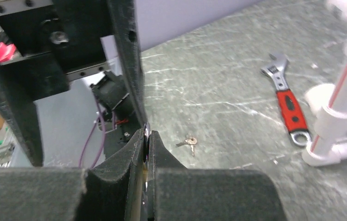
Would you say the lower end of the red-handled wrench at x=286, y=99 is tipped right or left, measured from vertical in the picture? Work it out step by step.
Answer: Ends: lower x=303, y=146; upper x=270, y=53
Result: Right
